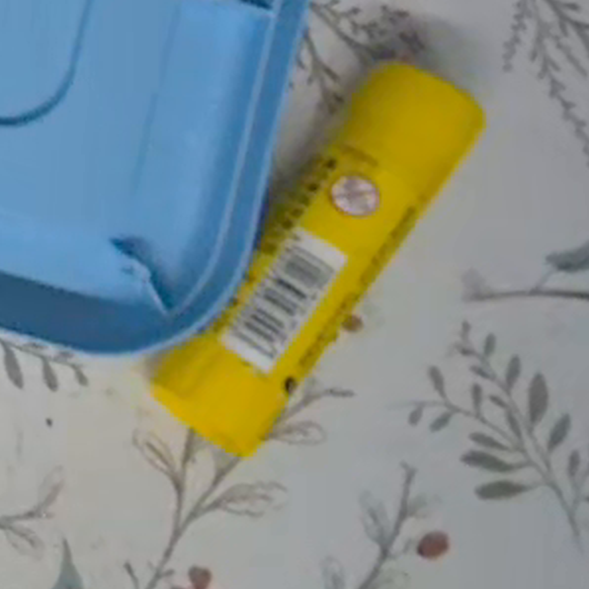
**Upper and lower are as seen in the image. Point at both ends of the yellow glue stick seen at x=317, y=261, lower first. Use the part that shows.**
x=199, y=433 and x=441, y=78

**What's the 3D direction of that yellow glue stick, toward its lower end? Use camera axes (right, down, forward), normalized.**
x=-0.52, y=0.82, z=-0.25

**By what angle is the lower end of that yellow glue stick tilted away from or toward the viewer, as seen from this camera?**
toward the viewer by 16 degrees

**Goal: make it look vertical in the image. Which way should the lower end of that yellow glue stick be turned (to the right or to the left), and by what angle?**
turn it to the right by 34 degrees

